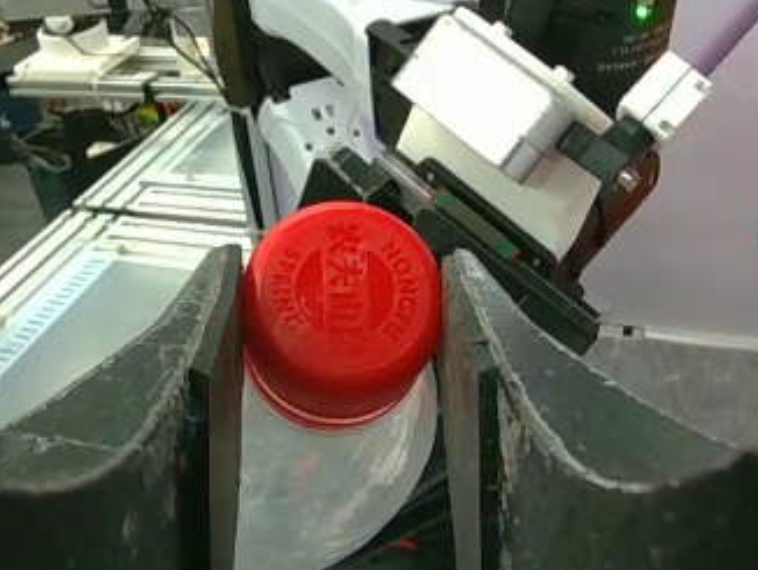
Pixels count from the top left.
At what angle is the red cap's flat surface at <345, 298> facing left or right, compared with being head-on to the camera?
5 deg right
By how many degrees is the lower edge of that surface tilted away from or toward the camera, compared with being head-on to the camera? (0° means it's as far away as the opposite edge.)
15 deg toward the camera
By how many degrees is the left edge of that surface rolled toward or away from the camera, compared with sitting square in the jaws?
5 deg toward the camera
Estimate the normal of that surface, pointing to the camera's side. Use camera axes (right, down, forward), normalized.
[0.12, -0.28, -0.95]
